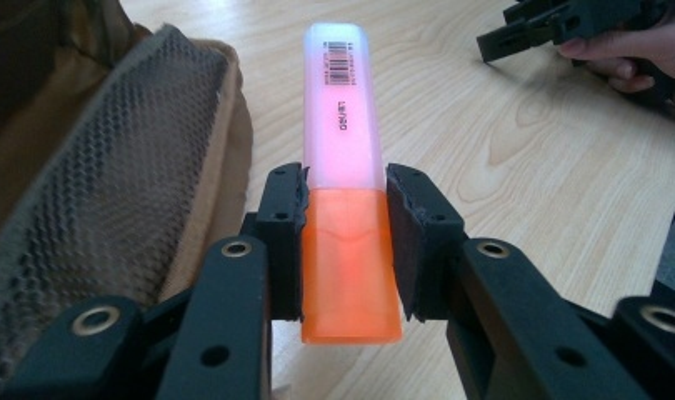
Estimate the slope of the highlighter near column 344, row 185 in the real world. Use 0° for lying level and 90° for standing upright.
10°
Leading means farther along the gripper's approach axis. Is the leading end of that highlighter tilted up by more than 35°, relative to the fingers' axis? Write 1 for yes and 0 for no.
1
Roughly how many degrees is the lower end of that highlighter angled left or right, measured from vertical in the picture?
right by 3°
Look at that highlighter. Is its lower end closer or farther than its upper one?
closer
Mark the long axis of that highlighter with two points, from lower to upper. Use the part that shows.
column 352, row 343 and column 336, row 22
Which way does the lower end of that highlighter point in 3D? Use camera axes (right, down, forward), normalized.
x=0.03, y=0.88, z=-0.48
